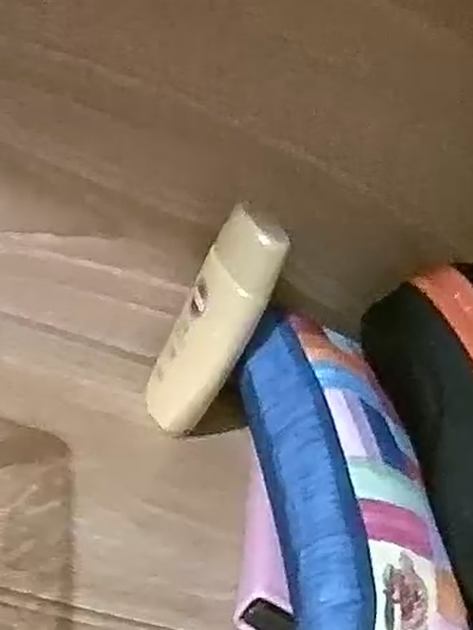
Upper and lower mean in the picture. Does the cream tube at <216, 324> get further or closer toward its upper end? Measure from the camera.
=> Closer.
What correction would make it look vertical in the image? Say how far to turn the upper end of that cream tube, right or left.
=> Turn it 27 degrees left.
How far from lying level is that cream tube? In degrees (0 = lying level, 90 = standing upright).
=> 89 degrees.
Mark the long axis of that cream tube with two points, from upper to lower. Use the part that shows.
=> <266, 218> and <160, 427>
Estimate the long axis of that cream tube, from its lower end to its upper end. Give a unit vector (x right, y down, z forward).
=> (0.46, -0.80, -0.39)
